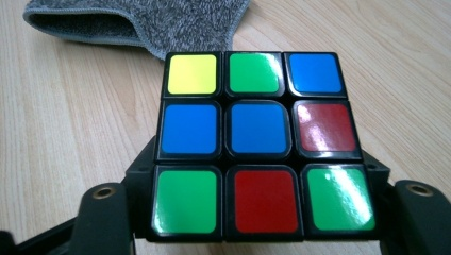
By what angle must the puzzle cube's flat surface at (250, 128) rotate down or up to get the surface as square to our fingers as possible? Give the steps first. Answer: Normal (right, down, forward): [0.00, -0.41, -0.91]
Fingers: [-0.01, -0.31, 0.95]
Result: turn it 42° down
